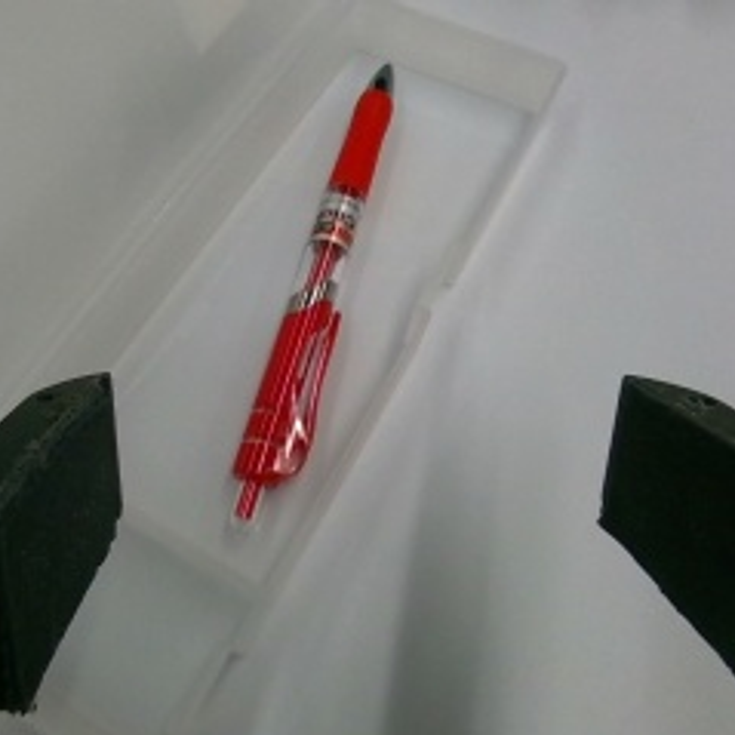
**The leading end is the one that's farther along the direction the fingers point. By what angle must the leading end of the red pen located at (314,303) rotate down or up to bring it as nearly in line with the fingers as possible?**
Turn it 49° down

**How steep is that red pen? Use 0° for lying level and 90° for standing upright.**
1°

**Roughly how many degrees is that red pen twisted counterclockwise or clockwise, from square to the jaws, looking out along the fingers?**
18° clockwise

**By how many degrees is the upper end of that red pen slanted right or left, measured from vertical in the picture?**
16° right

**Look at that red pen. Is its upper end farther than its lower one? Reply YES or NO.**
YES

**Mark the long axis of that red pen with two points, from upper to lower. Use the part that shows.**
(381,63) and (252,528)

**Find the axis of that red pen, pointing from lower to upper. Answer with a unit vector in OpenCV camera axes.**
[0.20, -0.89, 0.41]

